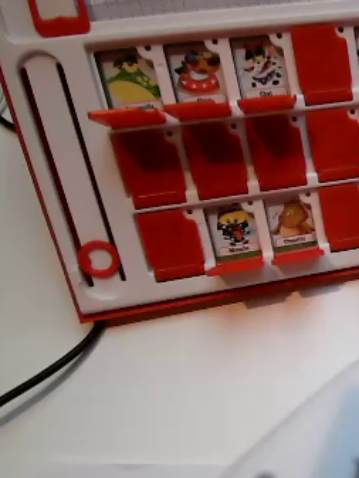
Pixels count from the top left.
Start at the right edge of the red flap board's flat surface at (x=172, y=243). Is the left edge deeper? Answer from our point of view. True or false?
True.

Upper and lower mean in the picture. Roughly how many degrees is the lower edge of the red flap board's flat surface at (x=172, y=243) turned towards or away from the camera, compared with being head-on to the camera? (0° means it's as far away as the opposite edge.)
10 deg away from the camera.

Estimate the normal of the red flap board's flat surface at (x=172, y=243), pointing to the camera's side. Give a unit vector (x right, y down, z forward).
x=-0.17, y=0.17, z=-0.97

